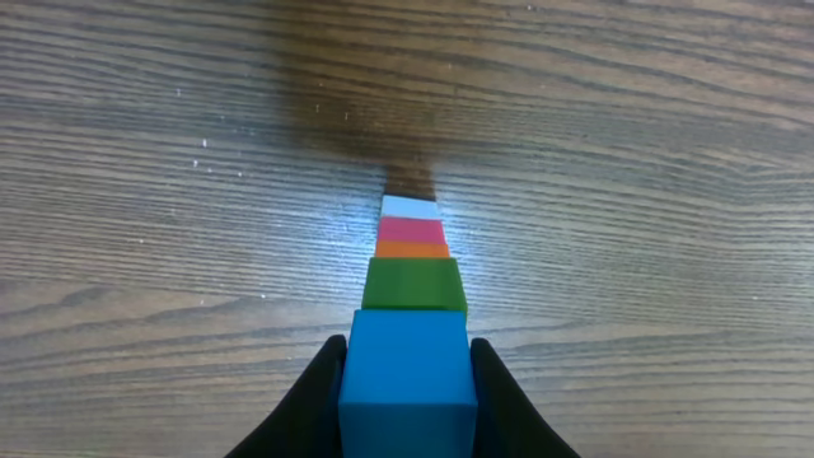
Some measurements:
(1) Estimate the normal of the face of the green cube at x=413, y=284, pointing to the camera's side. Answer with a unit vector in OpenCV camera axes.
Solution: [-0.01, -0.86, -0.52]
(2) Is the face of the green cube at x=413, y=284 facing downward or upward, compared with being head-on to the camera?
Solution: upward
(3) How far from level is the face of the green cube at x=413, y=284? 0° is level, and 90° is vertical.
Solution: 80°
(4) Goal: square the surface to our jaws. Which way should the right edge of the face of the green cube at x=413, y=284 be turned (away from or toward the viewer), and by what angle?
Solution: turn it 1° away from the viewer
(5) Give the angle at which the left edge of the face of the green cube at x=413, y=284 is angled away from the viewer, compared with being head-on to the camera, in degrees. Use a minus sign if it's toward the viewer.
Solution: 0
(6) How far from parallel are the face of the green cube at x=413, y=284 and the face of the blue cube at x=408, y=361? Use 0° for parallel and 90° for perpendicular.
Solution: 2°
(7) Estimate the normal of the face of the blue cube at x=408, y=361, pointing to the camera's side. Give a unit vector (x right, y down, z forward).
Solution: [0.02, -0.85, -0.52]
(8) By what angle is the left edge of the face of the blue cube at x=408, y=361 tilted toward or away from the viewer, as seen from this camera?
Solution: 2° toward the viewer
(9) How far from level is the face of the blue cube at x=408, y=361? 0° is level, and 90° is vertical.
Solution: 80°
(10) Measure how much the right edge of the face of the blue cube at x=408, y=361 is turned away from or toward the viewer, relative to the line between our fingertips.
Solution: 0°
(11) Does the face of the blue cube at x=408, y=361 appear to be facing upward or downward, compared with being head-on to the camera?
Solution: upward
